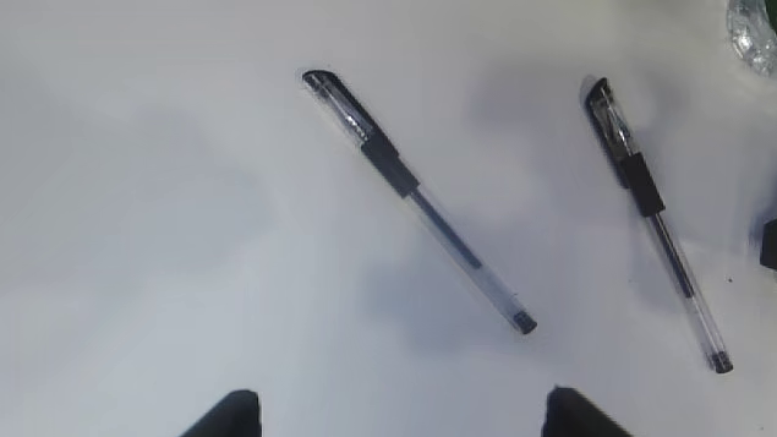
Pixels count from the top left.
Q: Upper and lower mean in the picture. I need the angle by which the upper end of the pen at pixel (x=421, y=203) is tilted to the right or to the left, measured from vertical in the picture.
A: To the left by 39 degrees.
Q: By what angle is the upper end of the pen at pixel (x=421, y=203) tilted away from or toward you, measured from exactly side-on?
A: Toward me by 4 degrees.
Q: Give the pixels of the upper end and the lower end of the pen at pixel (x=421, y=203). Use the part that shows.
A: (x=311, y=67) and (x=527, y=333)
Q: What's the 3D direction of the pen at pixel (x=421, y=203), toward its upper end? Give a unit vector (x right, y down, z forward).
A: (-0.64, -0.77, -0.06)
